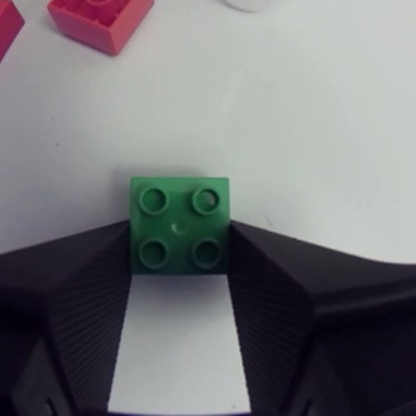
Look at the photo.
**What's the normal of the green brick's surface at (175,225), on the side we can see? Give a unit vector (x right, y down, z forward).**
x=0.07, y=0.07, z=-1.00

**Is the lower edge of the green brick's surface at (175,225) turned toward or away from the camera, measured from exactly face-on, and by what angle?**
Away from the camera by 7°

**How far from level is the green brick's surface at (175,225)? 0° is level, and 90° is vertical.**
7°

